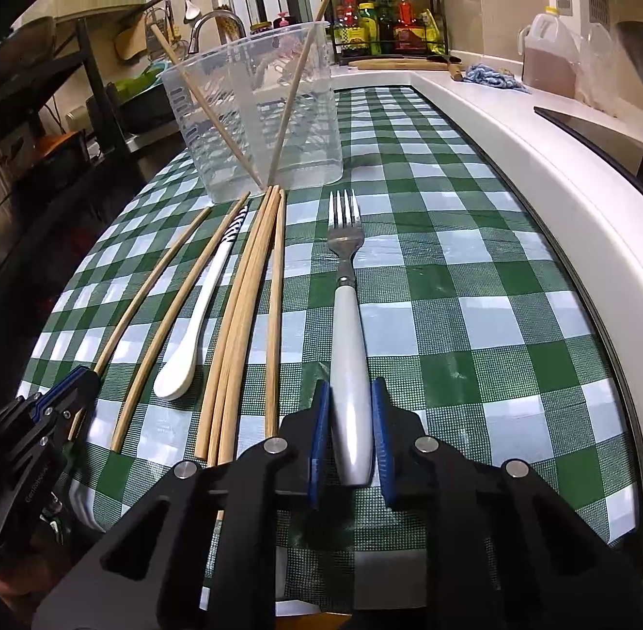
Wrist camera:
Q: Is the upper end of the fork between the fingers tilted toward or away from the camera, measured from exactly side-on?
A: Away from the camera
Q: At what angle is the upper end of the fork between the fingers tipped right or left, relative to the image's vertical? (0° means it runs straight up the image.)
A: 3° left
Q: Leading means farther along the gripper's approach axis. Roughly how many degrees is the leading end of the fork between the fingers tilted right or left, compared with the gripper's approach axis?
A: 4° left
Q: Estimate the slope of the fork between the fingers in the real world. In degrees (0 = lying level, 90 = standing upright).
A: 2°
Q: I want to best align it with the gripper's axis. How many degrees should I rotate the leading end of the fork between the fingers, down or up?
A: Turn it 35° down
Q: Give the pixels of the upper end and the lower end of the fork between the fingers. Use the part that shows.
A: [339, 190] and [357, 485]
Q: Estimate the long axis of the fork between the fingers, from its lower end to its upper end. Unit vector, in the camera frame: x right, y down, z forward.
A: (0.01, -0.76, 0.65)
